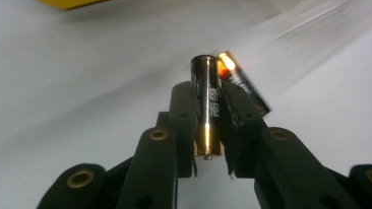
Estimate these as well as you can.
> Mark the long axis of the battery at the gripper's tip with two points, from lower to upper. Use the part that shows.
x=209, y=159 and x=204, y=55
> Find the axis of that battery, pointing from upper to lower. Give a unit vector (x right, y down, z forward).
x=0.03, y=0.99, z=-0.12
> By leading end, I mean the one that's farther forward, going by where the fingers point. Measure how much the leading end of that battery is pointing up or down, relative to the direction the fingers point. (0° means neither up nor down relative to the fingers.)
61 degrees up
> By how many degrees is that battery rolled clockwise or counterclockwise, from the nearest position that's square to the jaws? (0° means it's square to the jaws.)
2 degrees counterclockwise
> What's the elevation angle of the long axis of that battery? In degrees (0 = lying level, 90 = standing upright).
11 degrees
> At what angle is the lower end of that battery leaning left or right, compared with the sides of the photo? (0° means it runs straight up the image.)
3 degrees right
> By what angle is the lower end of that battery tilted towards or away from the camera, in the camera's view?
6 degrees towards
